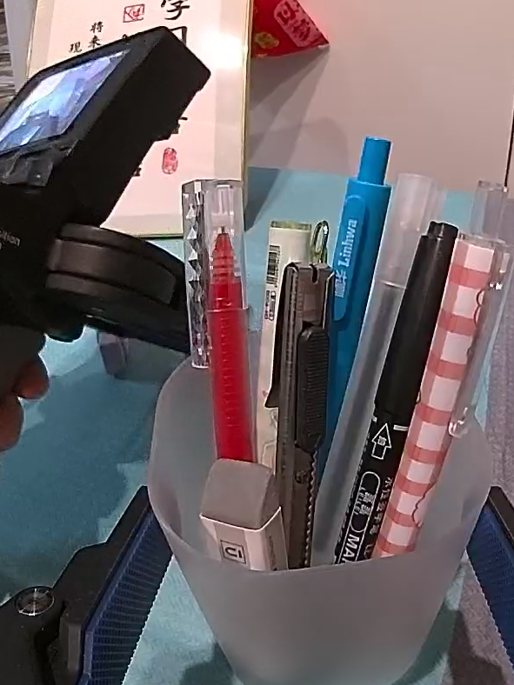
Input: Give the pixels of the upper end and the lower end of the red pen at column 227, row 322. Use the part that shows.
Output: column 222, row 181 and column 236, row 462
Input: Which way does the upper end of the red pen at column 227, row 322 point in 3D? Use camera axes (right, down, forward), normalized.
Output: [-0.05, -1.00, -0.04]
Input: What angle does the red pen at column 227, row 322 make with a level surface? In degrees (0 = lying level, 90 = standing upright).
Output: 55 degrees
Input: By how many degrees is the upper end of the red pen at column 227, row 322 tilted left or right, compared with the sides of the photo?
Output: 3 degrees left
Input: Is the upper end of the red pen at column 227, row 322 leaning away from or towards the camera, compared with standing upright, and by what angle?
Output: 34 degrees away
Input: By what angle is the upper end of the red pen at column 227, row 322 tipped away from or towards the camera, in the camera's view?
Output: 0 degrees
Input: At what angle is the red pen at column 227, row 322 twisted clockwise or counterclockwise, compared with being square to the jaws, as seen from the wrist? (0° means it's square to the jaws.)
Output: 3 degrees counterclockwise
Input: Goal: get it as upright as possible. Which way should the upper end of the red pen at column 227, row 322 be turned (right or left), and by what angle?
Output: turn it 6 degrees left
